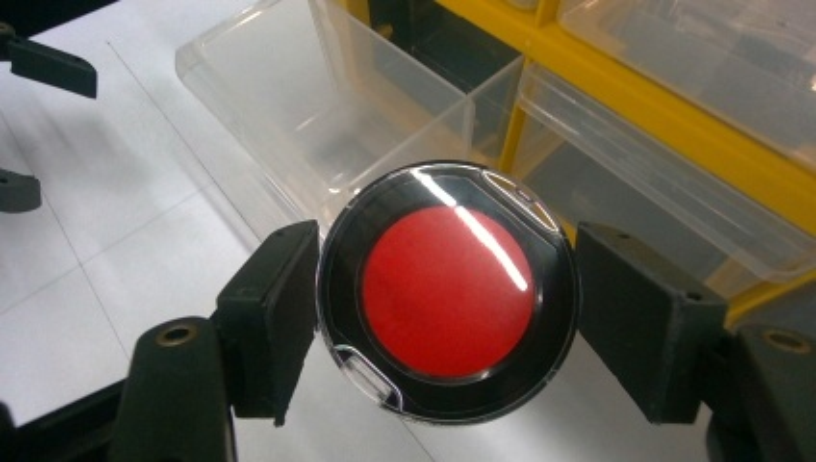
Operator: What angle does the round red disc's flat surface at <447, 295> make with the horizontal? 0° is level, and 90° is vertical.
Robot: 17 degrees
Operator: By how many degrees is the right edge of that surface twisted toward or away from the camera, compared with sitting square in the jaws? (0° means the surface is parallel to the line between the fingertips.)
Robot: Toward by 2 degrees
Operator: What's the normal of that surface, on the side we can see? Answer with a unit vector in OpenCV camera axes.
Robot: (-0.02, -0.20, -0.98)
